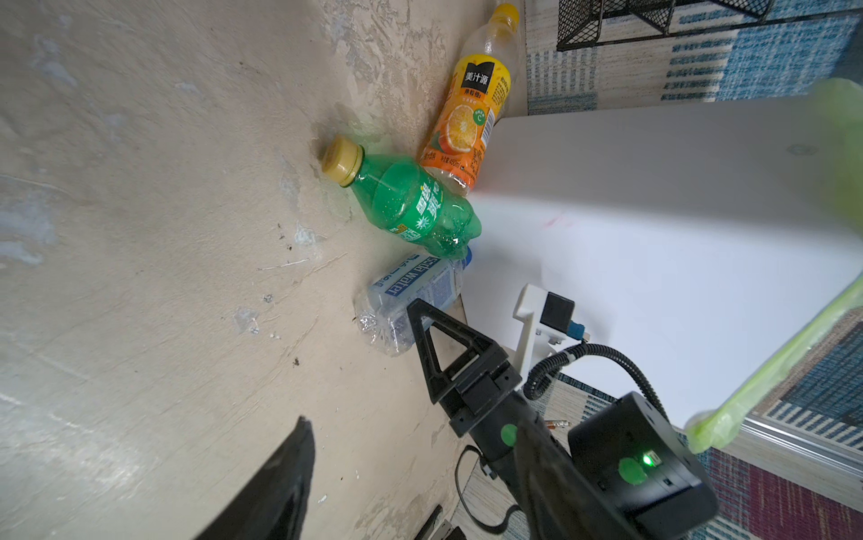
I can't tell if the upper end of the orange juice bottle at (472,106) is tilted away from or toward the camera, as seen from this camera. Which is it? Away.
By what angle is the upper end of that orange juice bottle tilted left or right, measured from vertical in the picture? Right by 22°.
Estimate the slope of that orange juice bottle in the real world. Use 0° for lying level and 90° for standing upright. 3°.
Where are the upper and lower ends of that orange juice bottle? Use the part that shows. (512,5) and (440,186)
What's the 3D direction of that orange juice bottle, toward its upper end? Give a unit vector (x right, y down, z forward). (0.37, -0.89, 0.25)
